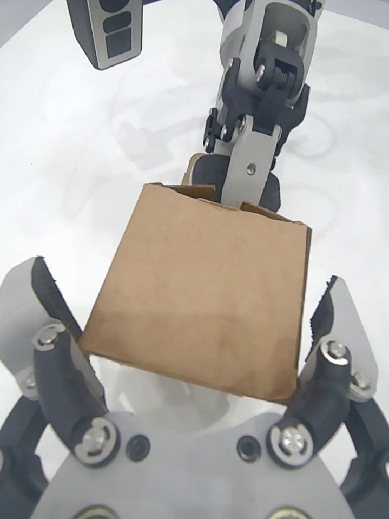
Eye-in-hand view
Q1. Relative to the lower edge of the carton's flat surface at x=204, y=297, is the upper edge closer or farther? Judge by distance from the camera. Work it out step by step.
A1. Normal (right, down, forward): [0.08, -0.47, -0.88]
Result: farther

